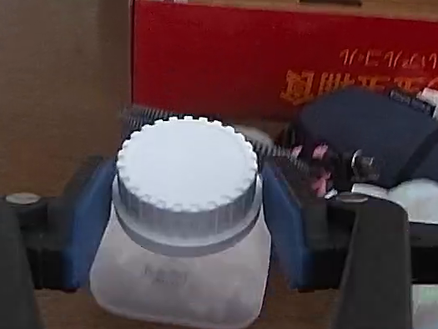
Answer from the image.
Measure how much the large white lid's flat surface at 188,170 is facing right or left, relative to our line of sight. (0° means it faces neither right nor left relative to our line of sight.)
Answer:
Right by 1 degree.
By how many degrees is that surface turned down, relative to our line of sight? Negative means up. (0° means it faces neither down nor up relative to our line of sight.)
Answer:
-41
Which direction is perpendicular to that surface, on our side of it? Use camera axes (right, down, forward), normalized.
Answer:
x=0.04, y=-0.67, z=-0.74
